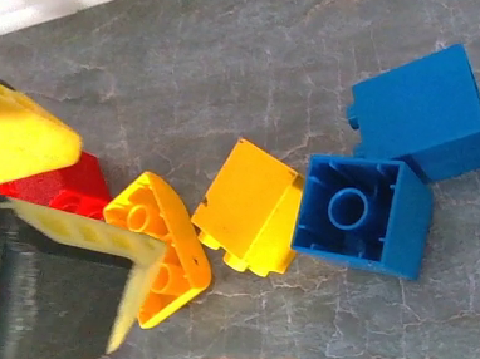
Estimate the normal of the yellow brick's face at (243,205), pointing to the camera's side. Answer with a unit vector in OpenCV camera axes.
x=-0.55, y=-0.29, z=-0.78
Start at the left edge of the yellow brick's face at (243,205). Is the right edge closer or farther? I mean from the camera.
closer
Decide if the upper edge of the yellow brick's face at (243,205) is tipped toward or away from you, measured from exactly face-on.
away
